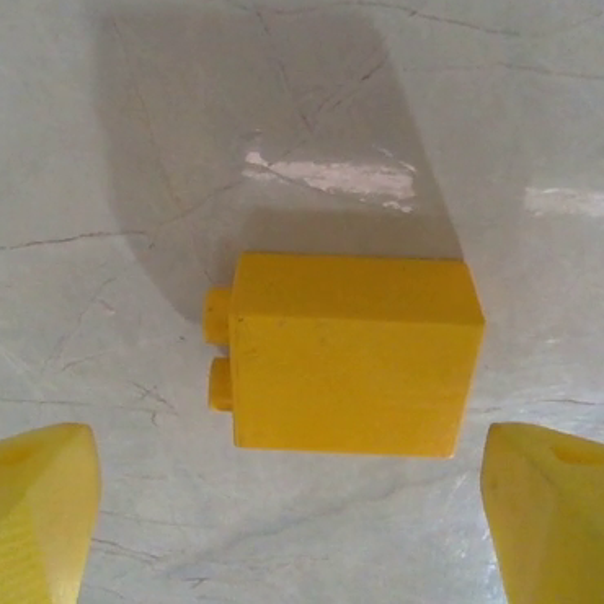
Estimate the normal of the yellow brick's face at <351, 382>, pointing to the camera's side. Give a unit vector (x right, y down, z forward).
[-0.03, 0.61, -0.79]

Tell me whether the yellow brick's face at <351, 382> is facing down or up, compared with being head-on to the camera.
Down.

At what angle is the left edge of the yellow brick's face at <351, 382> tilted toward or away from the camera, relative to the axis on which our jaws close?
3° away from the camera.

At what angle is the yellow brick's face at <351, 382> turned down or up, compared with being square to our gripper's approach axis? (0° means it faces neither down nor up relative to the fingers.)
4° down.

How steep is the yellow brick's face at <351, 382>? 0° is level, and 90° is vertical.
2°.

